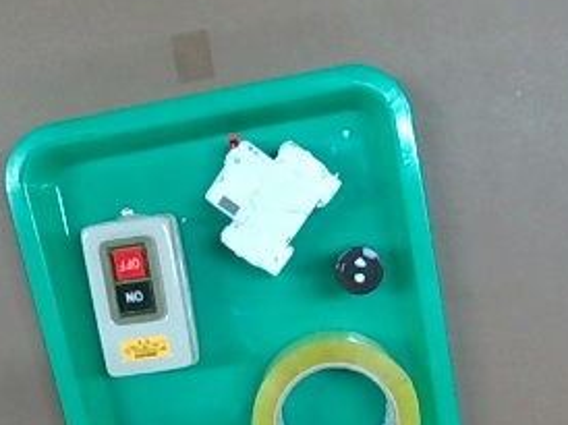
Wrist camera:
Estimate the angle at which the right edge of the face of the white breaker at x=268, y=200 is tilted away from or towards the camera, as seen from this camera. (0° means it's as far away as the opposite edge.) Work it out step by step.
Normal (right, down, forward): (-0.02, -0.01, -1.00)
Result: 2° towards
